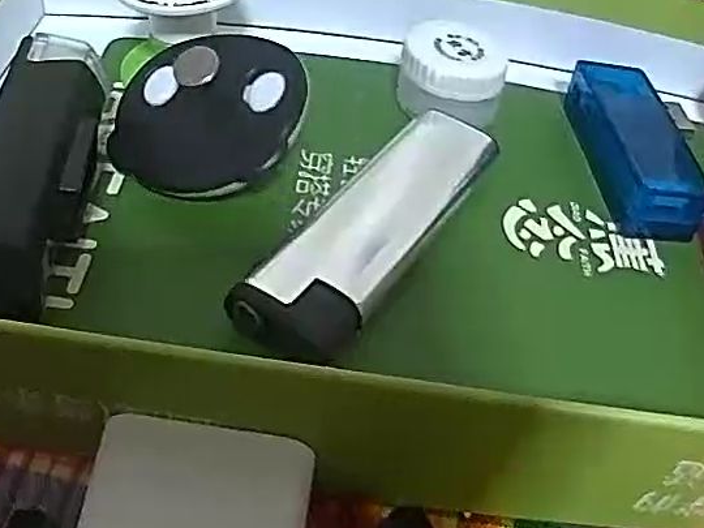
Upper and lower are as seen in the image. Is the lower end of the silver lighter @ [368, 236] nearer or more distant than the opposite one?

nearer

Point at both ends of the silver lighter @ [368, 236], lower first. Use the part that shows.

[264, 354] and [471, 118]

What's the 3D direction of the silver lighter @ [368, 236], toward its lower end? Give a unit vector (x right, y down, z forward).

[-0.50, 0.57, -0.65]

